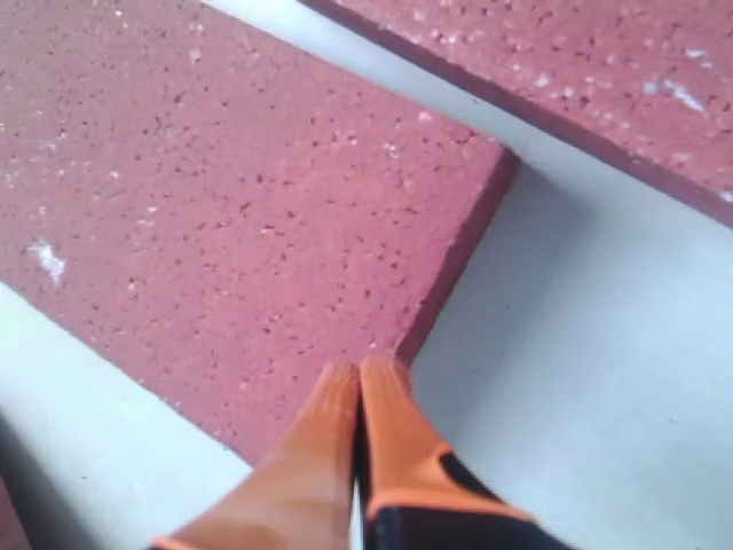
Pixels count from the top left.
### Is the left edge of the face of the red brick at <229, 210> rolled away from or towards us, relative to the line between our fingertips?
Away

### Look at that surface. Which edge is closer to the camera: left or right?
Right

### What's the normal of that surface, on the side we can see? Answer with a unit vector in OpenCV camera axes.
x=-0.35, y=0.09, z=-0.93

